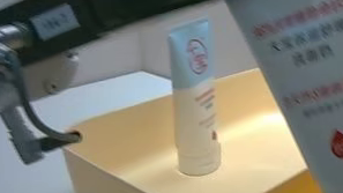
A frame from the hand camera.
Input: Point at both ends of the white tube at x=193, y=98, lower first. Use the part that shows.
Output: x=199, y=175 and x=187, y=20
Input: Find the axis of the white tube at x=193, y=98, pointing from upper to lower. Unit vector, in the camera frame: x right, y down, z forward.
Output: x=0.08, y=0.95, z=0.30
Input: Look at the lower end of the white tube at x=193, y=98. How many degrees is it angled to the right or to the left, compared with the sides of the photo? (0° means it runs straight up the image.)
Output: right by 4°
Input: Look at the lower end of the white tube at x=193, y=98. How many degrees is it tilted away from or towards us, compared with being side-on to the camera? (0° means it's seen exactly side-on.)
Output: away by 18°
